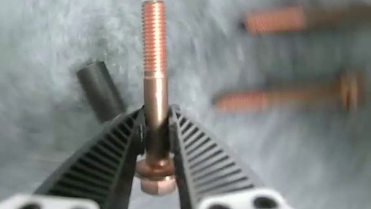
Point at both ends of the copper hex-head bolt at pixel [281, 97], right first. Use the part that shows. [362, 88] and [214, 105]
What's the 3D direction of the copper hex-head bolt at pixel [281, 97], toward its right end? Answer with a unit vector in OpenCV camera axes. x=0.99, y=-0.11, z=-0.12
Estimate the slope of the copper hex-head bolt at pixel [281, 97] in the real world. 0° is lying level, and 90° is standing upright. 0 degrees
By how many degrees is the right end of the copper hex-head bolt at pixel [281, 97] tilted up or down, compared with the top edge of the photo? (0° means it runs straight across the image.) Up by 6 degrees
